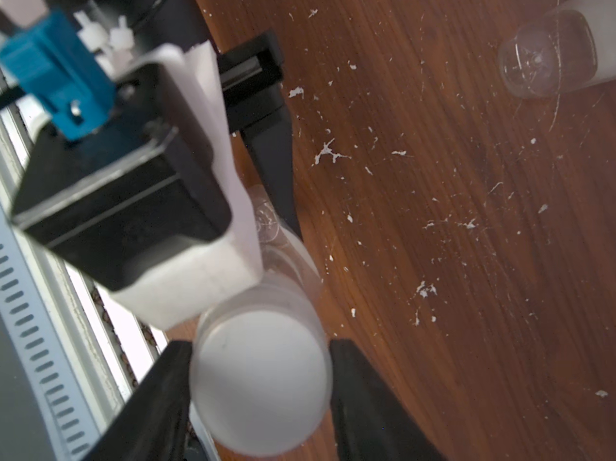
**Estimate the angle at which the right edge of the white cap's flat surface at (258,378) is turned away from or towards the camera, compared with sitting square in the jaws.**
0 deg

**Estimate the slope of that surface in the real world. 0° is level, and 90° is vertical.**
5 deg

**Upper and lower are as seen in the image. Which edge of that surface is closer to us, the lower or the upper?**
upper

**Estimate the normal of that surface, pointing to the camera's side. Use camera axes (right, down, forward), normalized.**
[0.17, 0.22, -0.96]

